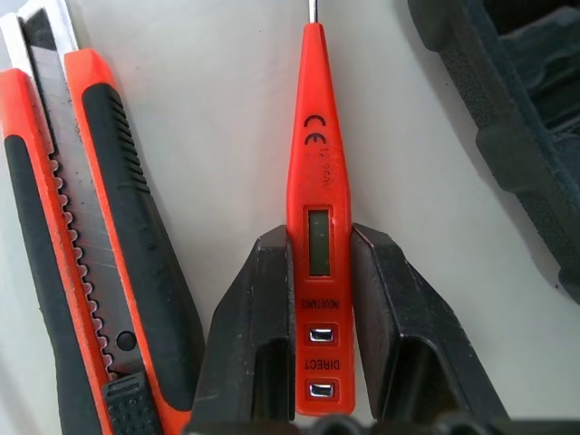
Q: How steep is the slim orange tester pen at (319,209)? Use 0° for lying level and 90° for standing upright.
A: 2°
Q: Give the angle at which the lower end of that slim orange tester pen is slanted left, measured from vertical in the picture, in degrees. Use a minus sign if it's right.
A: -2
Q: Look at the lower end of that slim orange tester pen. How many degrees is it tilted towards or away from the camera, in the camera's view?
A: 7° towards the camera
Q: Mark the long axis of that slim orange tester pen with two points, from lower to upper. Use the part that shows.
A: (328,414) and (310,0)
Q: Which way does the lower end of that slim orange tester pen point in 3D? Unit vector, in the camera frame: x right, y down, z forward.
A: x=0.04, y=1.00, z=-0.07
